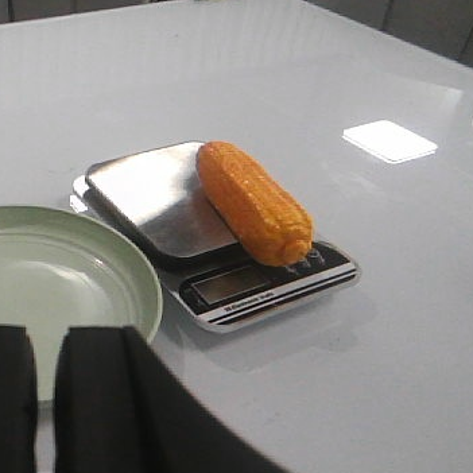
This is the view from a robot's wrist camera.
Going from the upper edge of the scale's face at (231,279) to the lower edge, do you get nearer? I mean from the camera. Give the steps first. Normal (right, down, forward): (0.26, -0.74, -0.62)
Result: yes
